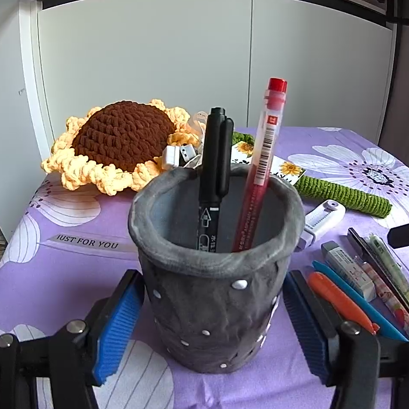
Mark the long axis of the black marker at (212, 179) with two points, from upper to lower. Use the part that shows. (220, 107) and (205, 251)
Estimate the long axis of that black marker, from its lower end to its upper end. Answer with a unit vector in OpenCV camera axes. (0.09, -0.96, -0.26)
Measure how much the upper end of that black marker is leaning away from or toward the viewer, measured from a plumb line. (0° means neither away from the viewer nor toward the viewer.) 20° away from the viewer
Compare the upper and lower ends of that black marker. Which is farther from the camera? the lower end
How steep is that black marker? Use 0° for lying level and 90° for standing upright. 69°
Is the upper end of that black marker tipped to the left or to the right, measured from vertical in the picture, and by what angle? 6° to the right
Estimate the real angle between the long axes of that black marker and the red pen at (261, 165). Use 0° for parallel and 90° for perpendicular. 6°
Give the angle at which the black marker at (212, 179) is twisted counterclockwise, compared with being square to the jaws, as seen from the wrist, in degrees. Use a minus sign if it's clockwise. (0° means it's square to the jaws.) -5
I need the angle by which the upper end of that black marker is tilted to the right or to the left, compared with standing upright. 5° to the right
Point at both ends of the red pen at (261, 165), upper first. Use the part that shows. (279, 78) and (239, 252)
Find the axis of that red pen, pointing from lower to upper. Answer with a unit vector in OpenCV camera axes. (0.17, -0.93, -0.33)
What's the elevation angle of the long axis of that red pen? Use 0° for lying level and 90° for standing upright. 71°
